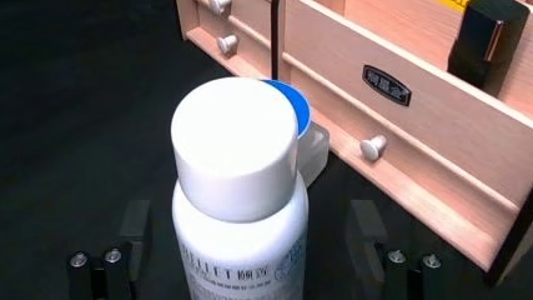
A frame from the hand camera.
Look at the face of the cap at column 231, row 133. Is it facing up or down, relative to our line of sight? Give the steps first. Normal (right, down, forward): [-0.06, -0.52, -0.85]
Result: Up
